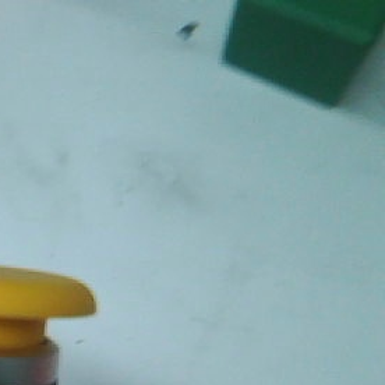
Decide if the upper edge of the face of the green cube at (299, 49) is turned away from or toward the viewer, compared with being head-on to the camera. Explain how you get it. Normal (right, down, forward): (-0.48, 0.81, -0.34)
Result: toward the viewer
